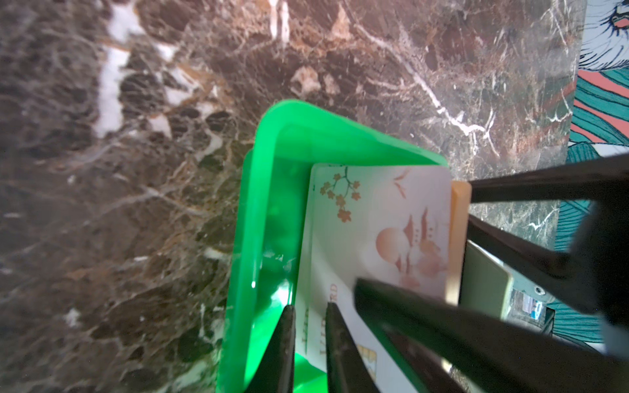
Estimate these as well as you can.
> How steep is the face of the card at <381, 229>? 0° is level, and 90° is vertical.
65 deg
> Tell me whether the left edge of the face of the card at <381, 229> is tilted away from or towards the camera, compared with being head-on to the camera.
away
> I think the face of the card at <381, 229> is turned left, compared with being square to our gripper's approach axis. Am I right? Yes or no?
yes
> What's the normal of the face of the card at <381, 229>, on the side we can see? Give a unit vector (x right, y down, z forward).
(-0.49, -0.01, -0.87)
